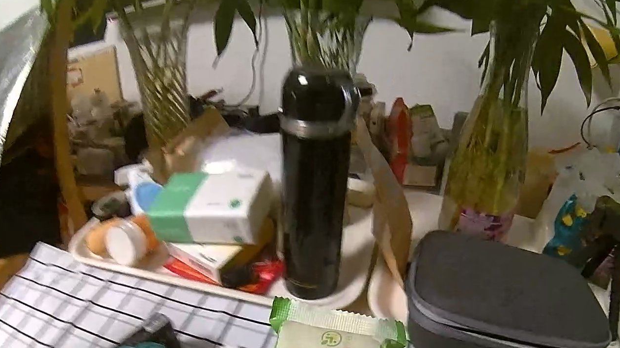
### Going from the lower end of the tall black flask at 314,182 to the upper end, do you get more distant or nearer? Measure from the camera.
Nearer.

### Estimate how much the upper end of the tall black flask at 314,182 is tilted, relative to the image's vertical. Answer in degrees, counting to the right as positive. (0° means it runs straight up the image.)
2

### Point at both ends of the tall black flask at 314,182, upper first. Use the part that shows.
319,67 and 309,299

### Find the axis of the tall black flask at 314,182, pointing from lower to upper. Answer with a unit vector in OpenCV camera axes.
(0.03, -0.89, -0.46)

